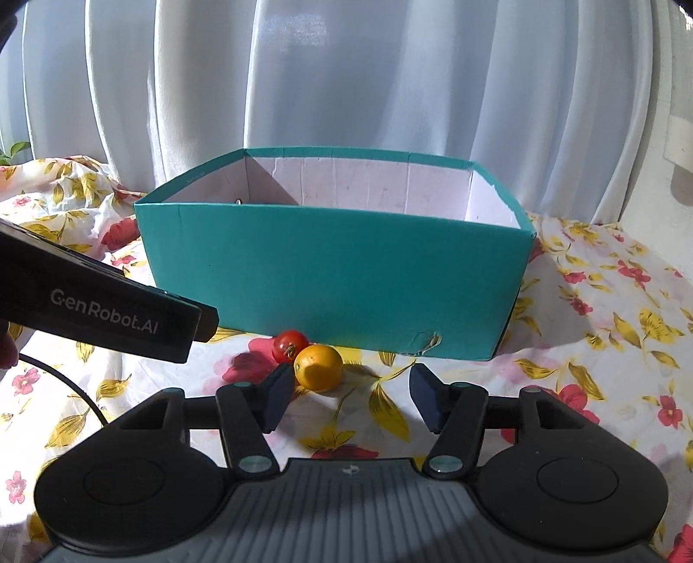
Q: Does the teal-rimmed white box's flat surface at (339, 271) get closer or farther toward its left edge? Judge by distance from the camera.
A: Farther
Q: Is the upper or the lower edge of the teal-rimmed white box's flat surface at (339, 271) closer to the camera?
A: The upper edge
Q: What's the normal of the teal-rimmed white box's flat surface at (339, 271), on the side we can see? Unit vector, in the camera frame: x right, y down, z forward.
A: x=-0.17, y=0.54, z=-0.82
